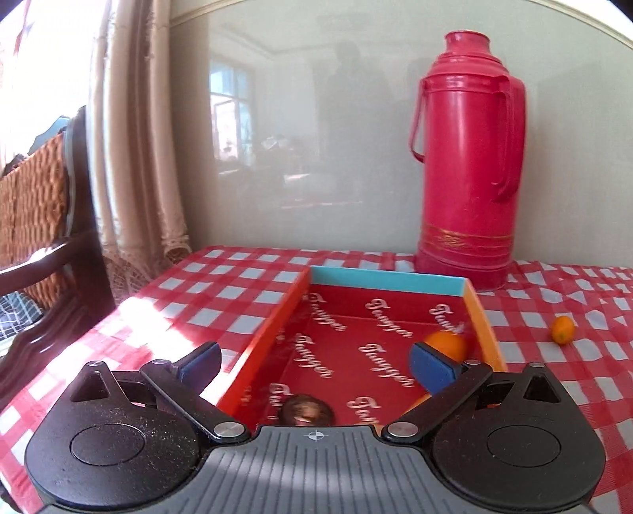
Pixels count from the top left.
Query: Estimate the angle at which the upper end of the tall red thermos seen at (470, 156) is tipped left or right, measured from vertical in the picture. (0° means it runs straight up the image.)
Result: Right by 2°.
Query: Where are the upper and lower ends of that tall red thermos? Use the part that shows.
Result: (465, 30) and (455, 284)
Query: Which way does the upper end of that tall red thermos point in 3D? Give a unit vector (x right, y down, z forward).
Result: x=-0.04, y=-0.92, z=-0.38
